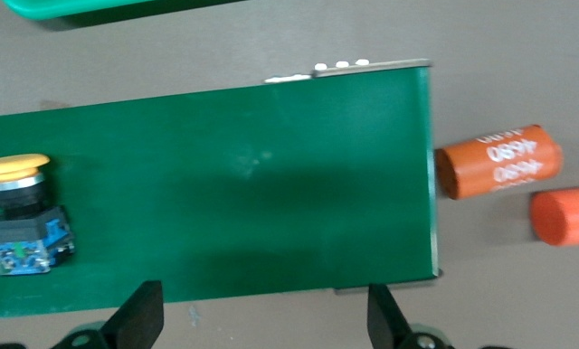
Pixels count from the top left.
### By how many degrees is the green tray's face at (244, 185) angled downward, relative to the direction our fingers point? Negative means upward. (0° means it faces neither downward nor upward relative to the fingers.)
1

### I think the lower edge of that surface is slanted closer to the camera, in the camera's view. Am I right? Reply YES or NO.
NO

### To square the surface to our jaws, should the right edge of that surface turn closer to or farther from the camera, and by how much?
Turn it farther from the camera by 1 degree.

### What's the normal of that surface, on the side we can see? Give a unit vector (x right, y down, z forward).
[-0.02, 0.17, -0.99]

